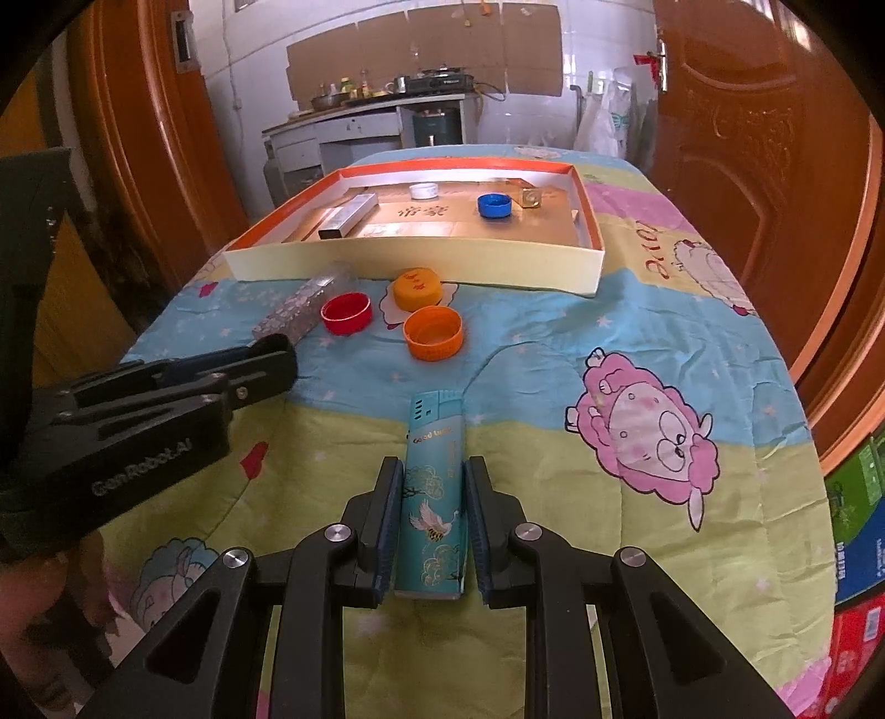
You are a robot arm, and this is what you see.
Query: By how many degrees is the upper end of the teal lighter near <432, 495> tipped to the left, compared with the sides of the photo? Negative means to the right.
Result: -1
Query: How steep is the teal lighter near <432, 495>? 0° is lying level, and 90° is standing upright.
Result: 2°
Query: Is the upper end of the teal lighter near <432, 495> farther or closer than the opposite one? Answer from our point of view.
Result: Farther
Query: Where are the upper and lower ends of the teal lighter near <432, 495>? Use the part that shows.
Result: <435, 389> and <430, 599>
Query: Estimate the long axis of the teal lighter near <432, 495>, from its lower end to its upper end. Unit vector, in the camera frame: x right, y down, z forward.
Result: [0.00, -0.69, 0.73]
